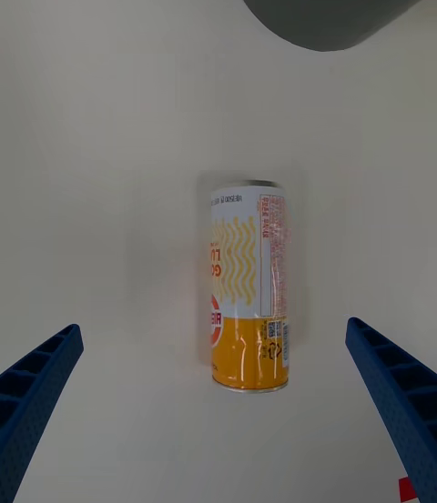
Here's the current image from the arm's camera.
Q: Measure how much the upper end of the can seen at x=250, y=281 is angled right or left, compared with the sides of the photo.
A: 0°
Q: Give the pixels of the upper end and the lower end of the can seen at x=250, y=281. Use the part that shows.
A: x=250, y=180 and x=250, y=390
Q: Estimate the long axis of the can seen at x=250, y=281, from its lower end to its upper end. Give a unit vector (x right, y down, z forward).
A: x=0.01, y=-1.00, z=0.01
